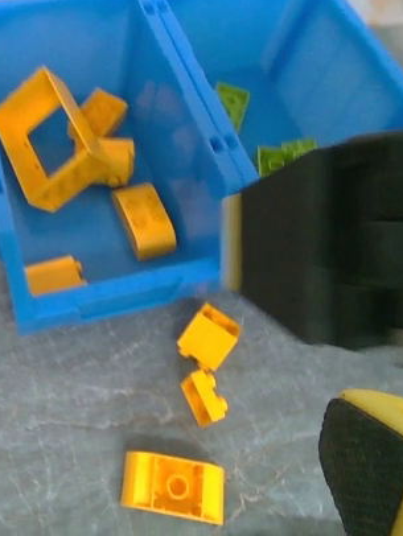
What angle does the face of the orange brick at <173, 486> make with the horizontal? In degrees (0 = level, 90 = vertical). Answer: 3°.
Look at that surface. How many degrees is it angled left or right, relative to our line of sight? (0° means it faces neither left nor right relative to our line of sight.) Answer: Right by 11°.
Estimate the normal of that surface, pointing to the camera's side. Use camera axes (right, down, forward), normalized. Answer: (0.23, -0.37, -0.90)
